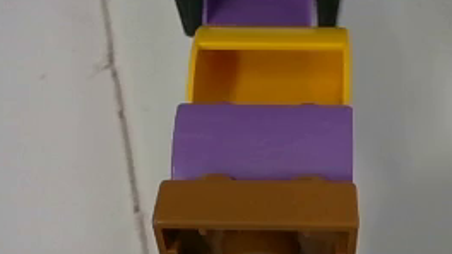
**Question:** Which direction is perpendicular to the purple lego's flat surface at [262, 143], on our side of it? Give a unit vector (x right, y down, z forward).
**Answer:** (-0.10, -0.50, -0.86)

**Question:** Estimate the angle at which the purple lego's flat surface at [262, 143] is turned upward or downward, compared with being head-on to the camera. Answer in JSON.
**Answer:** {"direction": "up", "degrees": 29}

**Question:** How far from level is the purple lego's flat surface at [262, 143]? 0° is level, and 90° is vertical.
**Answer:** 29°

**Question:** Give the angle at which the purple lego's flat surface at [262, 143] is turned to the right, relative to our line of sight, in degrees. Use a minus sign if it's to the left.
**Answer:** -4

